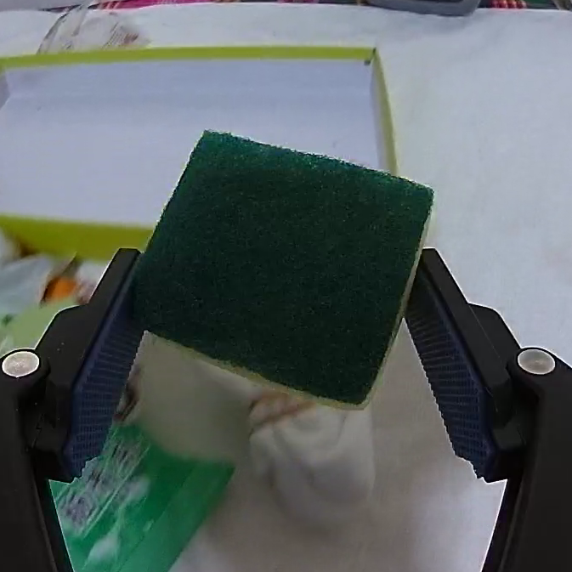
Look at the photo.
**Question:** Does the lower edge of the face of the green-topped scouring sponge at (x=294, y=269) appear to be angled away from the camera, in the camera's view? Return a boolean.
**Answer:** False

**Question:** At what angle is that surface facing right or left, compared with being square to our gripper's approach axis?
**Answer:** 11° left

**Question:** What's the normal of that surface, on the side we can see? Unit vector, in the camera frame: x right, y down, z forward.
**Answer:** (-0.11, -0.20, -0.97)

